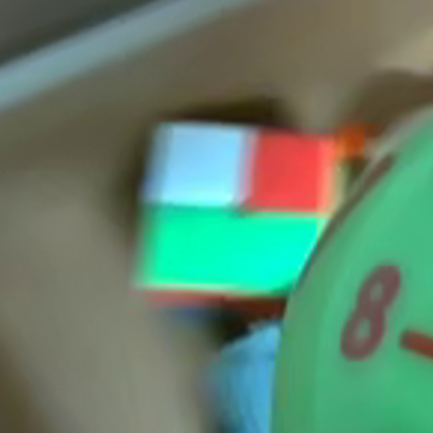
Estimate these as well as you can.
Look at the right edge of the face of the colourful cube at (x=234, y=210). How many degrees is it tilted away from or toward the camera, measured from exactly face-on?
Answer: Toward by 6°.
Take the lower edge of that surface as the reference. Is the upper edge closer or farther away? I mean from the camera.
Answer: Farther away.
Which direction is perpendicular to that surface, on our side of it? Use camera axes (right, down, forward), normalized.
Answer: [-0.12, -0.20, -0.97]
